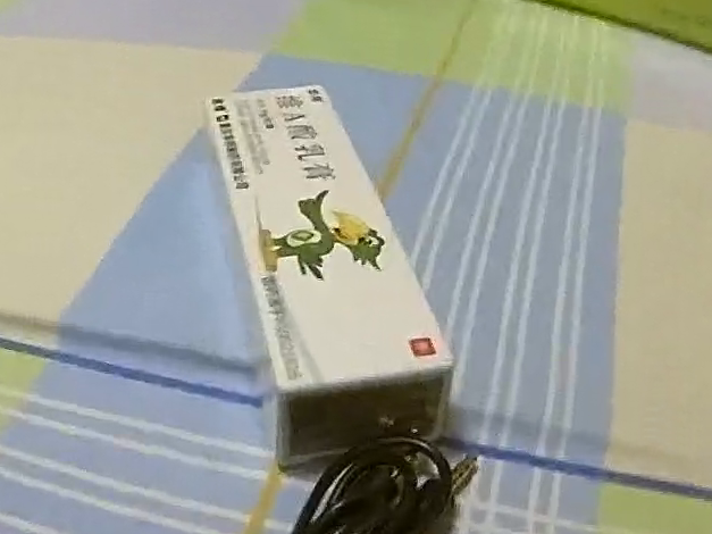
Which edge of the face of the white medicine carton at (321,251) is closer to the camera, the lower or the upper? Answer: lower
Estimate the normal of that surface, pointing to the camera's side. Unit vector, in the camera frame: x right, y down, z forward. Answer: x=0.05, y=-0.76, z=-0.65
